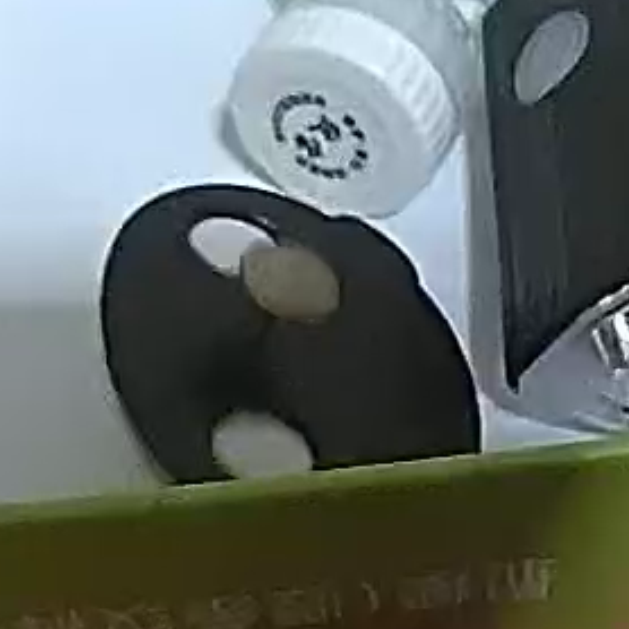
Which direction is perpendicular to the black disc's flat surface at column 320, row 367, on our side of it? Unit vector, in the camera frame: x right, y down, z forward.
(0.29, -0.63, -0.72)
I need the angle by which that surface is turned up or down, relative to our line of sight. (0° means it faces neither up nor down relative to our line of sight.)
39 degrees up
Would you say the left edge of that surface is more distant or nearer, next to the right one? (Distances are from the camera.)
nearer
